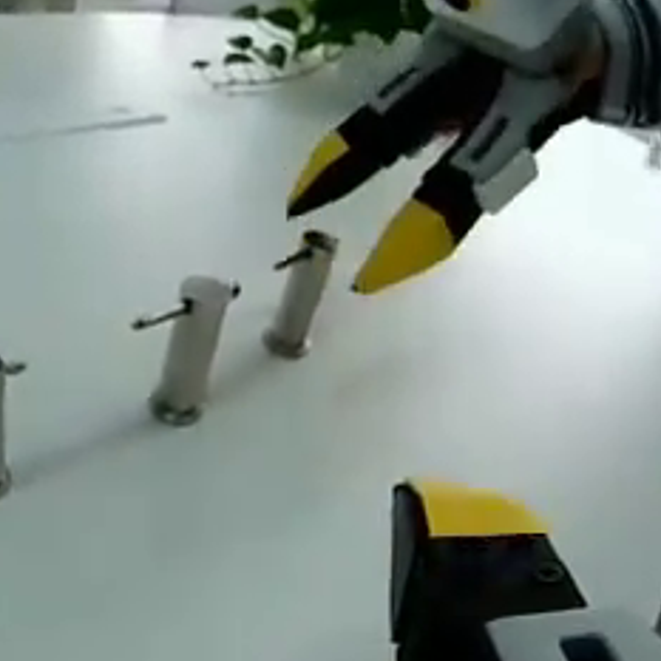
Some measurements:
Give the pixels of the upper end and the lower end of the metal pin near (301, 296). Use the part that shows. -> (321, 234) and (280, 356)
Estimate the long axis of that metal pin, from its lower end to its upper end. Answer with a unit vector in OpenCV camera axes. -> x=0.31, y=-0.80, z=-0.51
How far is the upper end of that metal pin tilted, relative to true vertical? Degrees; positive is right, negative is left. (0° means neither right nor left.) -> -1
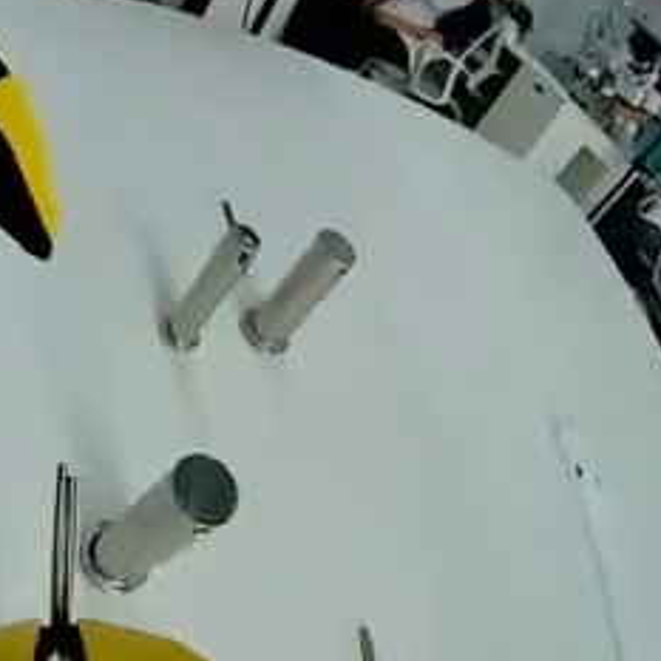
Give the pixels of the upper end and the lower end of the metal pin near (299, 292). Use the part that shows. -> (344, 239) and (252, 345)
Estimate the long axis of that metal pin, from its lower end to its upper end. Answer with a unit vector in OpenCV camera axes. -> x=0.60, y=-0.57, z=-0.56
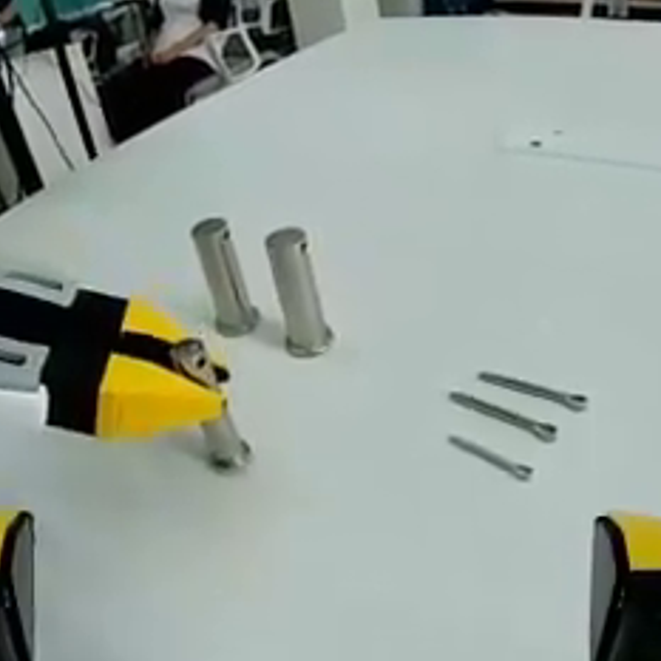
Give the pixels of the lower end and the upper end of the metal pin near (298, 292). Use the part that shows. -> (312, 356) and (283, 228)
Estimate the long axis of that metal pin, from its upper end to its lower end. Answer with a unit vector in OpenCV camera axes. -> x=0.16, y=0.79, z=0.59
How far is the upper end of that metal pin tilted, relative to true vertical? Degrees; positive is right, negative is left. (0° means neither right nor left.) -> 0
